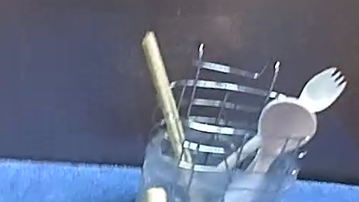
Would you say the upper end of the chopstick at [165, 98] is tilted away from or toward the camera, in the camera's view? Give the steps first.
Ends: upper [146, 32]; lower [184, 165]
Axis, lower to upper (right, down, forward): (-0.25, -0.94, -0.23)
Result: Toward.
